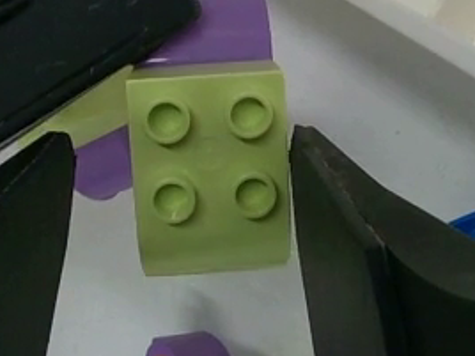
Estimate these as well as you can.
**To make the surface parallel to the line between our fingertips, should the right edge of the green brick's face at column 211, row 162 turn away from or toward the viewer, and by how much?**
0°.

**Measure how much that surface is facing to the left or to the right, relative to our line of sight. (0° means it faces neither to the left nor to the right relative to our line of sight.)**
0°.

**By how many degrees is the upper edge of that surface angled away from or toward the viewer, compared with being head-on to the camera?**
Toward the viewer by 12°.

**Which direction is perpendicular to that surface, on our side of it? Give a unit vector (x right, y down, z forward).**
[0.04, 0.23, -0.97]

